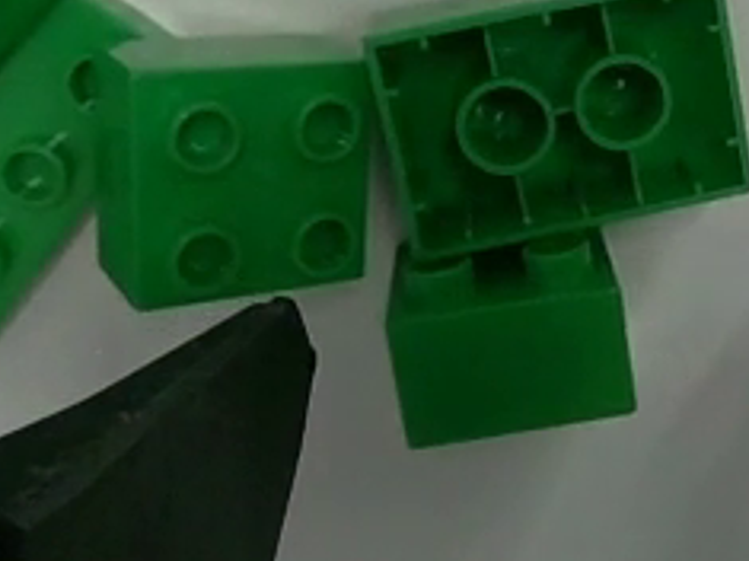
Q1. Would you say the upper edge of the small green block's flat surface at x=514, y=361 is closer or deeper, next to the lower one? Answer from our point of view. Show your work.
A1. Normal (right, down, forward): x=-0.07, y=0.35, z=-0.93
Result: closer

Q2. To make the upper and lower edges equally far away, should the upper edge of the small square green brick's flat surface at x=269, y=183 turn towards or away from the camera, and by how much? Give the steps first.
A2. Normal (right, down, forward): x=0.35, y=0.30, z=-0.89
Result: turn it away from the camera by 14°

